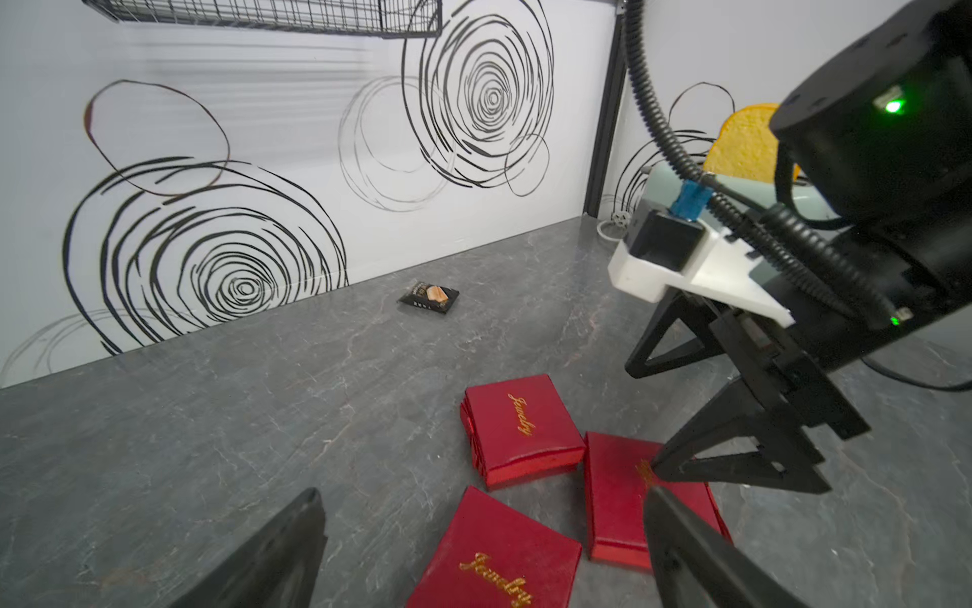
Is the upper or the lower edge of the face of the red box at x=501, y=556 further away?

Upper

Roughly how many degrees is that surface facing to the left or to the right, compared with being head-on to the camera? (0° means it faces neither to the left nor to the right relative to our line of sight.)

4 degrees right

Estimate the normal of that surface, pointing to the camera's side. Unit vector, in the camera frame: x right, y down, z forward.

[0.04, -0.85, -0.52]

